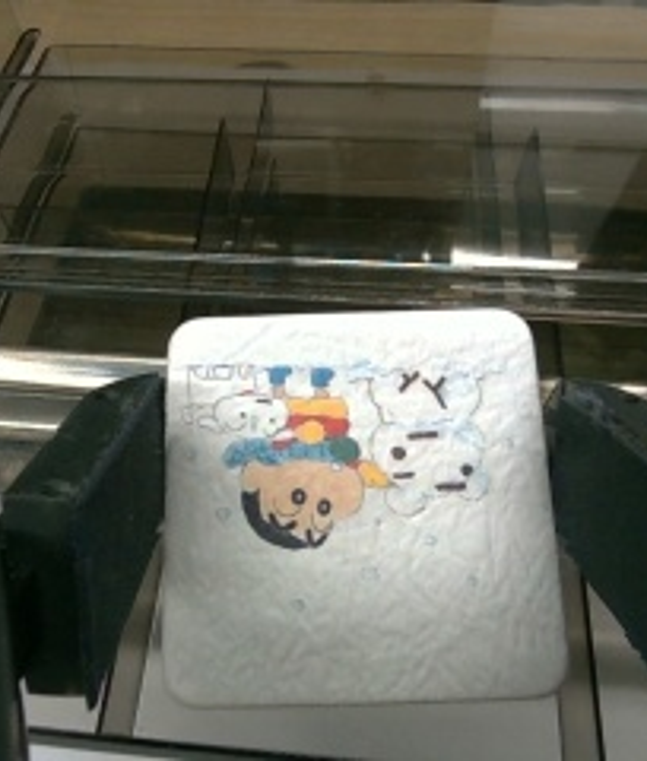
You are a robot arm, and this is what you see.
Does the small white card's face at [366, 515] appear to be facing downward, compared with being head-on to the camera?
no

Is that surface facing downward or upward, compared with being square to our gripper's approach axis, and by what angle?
up by 39 degrees

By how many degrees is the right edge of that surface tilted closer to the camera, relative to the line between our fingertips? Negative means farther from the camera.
1

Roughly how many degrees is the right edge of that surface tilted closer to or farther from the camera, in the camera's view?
farther by 5 degrees

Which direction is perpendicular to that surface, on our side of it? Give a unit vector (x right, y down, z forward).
[0.02, -0.36, -0.93]

